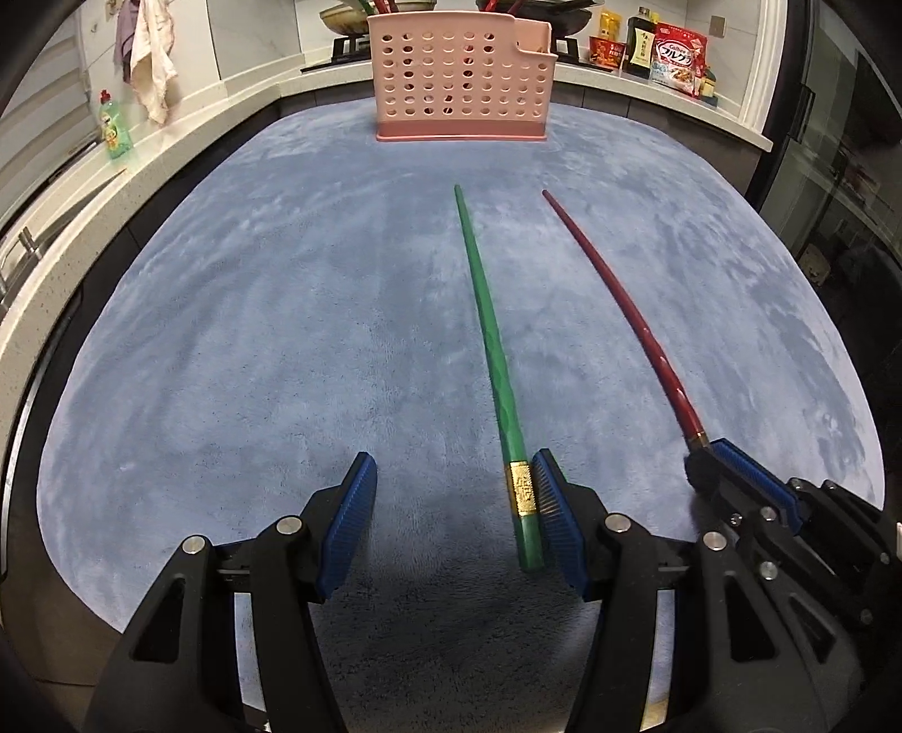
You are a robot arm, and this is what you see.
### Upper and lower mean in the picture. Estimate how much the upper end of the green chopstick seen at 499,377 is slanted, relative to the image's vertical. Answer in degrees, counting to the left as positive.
11

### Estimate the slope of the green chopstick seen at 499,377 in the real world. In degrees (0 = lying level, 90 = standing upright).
0°

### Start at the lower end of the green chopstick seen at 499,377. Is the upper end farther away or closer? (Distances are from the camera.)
farther away

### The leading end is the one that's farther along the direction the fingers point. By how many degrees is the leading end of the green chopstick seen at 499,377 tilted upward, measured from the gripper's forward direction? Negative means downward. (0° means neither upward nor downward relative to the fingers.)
41

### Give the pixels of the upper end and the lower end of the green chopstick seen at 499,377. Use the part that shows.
456,185 and 533,570

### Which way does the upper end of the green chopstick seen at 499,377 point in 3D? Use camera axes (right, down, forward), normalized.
x=-0.10, y=-0.83, z=0.55

